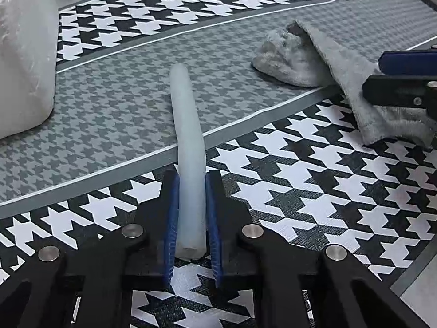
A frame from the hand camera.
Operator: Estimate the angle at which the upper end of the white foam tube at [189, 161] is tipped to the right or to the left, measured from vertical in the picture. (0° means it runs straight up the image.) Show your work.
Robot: Ends: upper [181, 63]; lower [198, 259]
Result: 5 degrees left
